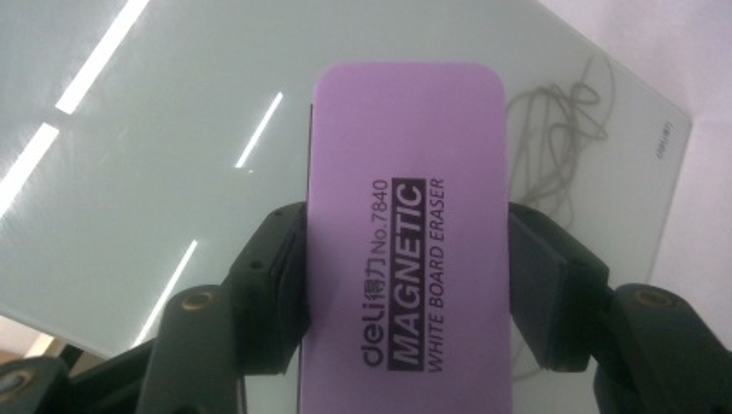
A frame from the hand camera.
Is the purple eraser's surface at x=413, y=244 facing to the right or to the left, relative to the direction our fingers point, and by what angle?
2° to the left
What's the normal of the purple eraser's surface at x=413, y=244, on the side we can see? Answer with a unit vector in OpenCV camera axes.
[-0.03, -0.14, -0.99]
